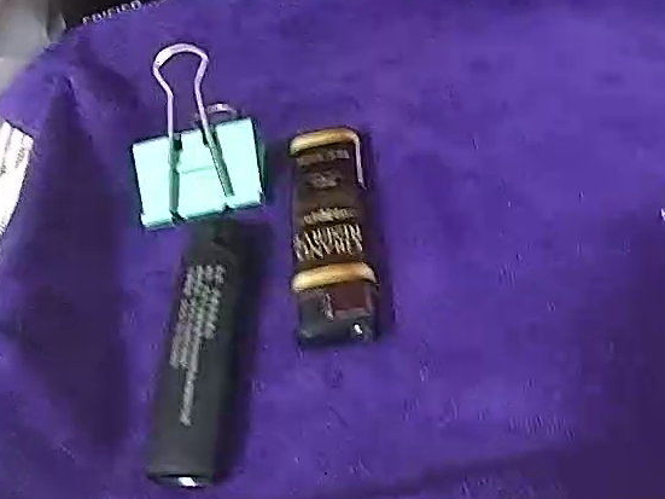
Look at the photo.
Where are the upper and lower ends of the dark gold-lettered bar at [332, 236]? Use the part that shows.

[324, 129] and [344, 343]

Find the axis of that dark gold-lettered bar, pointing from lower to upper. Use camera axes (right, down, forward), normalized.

x=-0.09, y=-0.76, z=0.64

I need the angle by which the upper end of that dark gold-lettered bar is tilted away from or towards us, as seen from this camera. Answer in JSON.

{"direction": "away", "degrees": 42}

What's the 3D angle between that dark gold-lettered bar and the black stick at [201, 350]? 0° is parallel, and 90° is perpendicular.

10°

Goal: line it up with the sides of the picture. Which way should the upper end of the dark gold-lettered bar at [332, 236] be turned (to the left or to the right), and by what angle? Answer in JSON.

{"turn": "right", "degrees": 6}

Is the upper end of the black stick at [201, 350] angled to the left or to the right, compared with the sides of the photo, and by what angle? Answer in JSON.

{"direction": "right", "degrees": 9}

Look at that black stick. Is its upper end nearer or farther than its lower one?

farther

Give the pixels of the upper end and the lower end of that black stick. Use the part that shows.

[226, 216] and [184, 487]

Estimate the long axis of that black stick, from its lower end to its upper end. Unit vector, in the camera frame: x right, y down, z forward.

x=0.08, y=-0.79, z=0.60

